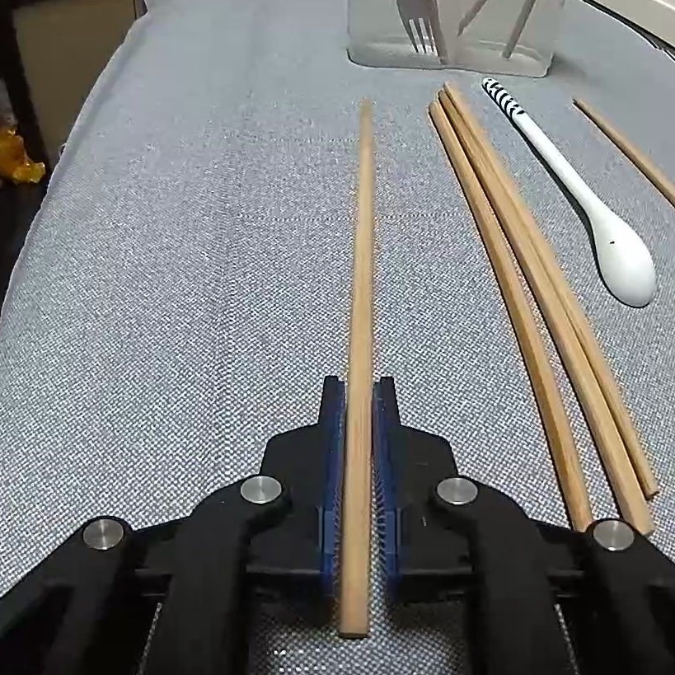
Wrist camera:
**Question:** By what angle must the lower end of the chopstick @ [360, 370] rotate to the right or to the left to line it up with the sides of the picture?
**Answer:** Turn it 2 degrees right.

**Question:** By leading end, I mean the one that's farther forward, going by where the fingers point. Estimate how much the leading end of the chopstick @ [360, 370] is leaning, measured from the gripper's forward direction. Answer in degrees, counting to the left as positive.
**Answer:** -2

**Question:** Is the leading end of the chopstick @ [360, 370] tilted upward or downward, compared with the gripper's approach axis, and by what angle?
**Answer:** 26 degrees up.

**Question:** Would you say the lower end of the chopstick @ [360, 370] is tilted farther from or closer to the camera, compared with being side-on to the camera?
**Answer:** Closer.

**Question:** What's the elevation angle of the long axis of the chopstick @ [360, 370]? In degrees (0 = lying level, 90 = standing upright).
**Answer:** 2 degrees.

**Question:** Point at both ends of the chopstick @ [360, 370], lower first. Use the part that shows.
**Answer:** [352, 637] and [367, 100]

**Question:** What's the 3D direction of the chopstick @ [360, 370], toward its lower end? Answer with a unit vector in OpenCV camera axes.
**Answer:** [-0.05, 0.76, -0.65]

